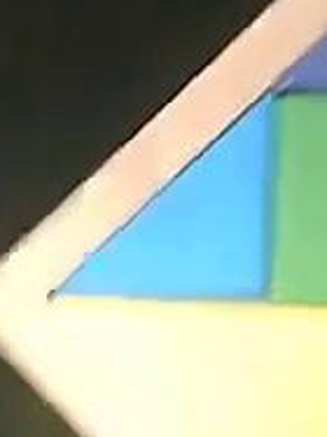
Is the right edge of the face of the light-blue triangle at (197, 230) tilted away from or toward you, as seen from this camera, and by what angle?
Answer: 6 degrees away
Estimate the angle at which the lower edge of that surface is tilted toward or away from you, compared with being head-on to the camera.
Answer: 5 degrees toward
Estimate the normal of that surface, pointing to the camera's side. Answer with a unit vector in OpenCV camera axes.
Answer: [0.07, -0.10, -0.99]
